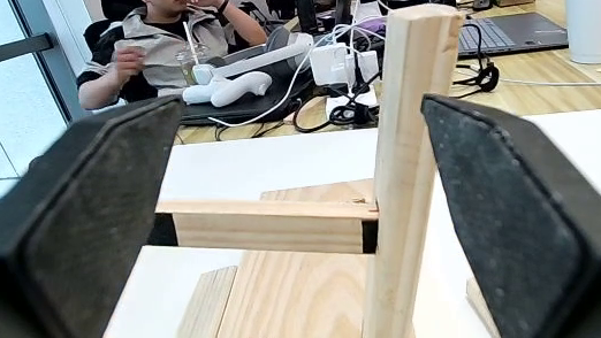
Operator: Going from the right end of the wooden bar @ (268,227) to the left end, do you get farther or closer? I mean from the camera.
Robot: farther
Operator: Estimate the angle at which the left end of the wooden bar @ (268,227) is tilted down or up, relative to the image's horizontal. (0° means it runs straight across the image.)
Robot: 3 deg up
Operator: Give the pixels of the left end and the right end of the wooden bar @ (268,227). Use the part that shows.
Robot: (154,221) and (378,233)
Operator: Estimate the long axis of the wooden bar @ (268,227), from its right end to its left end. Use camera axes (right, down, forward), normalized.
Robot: (-1.00, -0.04, 0.07)
